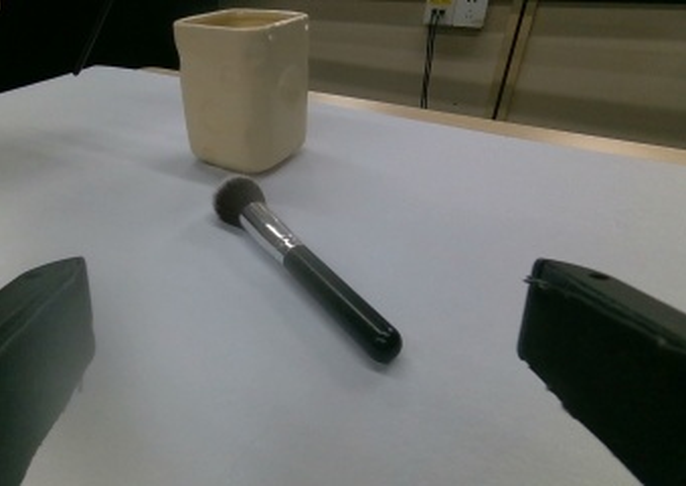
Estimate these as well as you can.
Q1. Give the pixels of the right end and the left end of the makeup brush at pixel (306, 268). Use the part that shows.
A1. (396, 354) and (220, 186)

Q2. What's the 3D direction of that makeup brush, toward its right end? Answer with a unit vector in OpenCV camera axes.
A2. (0.61, 0.49, -0.62)

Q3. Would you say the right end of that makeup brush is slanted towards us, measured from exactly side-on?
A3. Yes

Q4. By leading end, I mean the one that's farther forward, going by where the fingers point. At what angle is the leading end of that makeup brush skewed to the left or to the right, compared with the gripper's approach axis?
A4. 30° left

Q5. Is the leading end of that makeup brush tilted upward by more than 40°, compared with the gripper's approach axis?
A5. No

